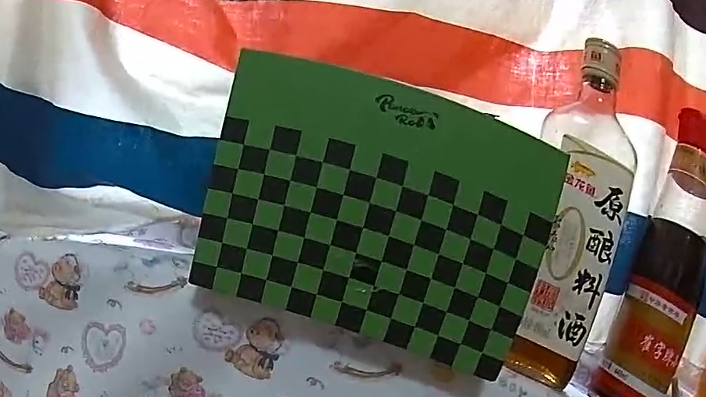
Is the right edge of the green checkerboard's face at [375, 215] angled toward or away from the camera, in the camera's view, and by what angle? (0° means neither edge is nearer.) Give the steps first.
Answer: Normal (right, down, forward): (0.02, -0.02, -1.00)
Result: 3 degrees away from the camera
